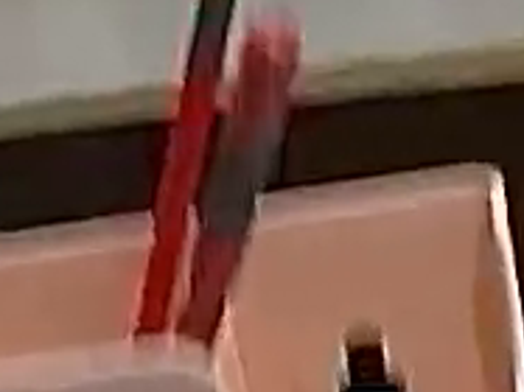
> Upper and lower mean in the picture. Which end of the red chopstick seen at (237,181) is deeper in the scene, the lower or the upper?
Lower
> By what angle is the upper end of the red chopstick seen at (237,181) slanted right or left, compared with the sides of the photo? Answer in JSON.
{"direction": "right", "degrees": 15}
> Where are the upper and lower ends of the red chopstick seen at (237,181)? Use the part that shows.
(281,19) and (194,343)
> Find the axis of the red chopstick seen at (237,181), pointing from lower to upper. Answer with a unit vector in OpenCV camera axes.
[0.21, -0.73, -0.65]
